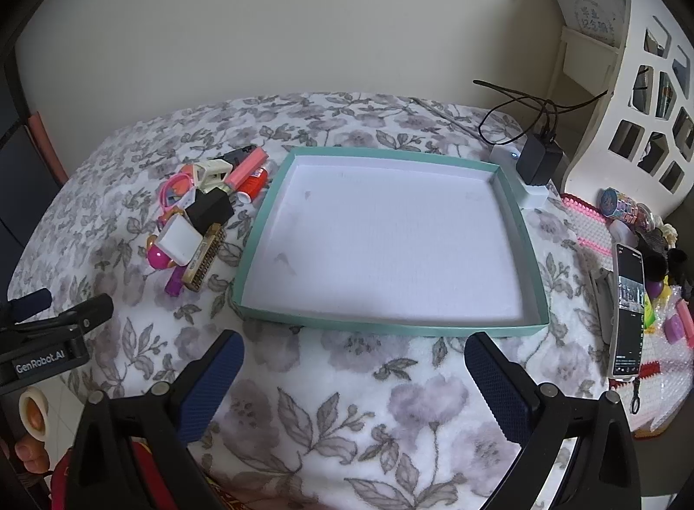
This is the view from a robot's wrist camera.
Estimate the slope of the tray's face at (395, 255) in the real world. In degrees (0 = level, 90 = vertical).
0 deg
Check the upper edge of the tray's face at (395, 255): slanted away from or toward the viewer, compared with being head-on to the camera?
Away from the viewer
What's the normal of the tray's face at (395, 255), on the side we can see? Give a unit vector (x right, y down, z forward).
[-0.03, -0.56, -0.83]
